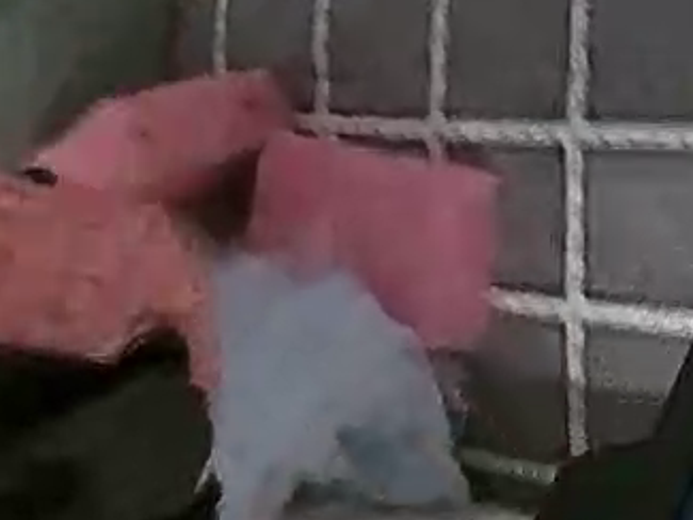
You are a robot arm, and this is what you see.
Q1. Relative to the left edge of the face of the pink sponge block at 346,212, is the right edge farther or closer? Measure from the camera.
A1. Closer

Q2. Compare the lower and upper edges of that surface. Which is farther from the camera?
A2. Upper

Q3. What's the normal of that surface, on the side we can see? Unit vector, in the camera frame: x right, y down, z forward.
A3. (-0.67, -0.20, -0.72)

